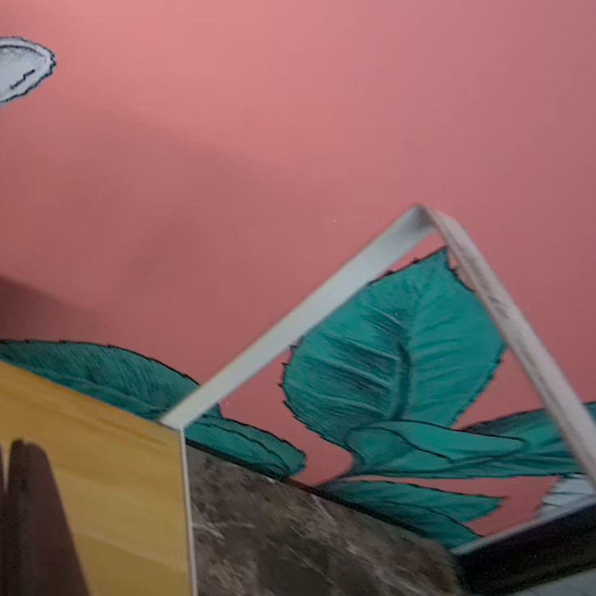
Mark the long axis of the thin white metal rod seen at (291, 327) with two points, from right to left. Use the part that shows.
(430, 214) and (166, 429)

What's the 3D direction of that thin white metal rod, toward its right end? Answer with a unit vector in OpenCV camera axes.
[0.64, -0.58, -0.50]

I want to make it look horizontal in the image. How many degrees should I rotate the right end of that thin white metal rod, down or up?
Turn it 39 degrees down

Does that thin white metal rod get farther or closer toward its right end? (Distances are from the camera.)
Closer

